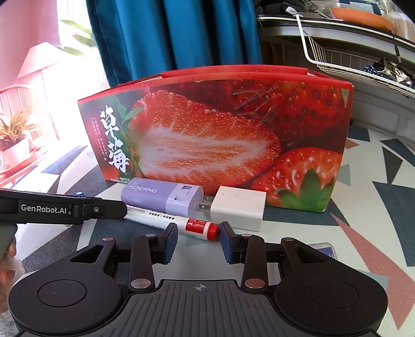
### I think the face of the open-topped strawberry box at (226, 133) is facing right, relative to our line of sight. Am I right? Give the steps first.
Normal (right, down, forward): x=-0.33, y=0.52, z=-0.79
Result: no

